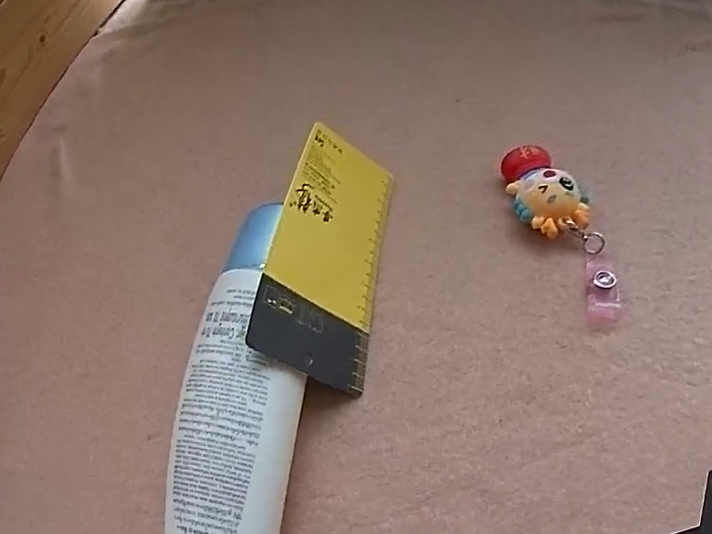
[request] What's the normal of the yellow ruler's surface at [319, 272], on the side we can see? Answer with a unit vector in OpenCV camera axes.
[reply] x=0.65, y=-0.31, z=-0.70
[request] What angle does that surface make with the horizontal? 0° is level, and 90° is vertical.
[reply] 52 degrees.
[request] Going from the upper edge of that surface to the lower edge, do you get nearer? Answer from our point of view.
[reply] Yes.
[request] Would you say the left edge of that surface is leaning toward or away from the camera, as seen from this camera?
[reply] Toward the camera.
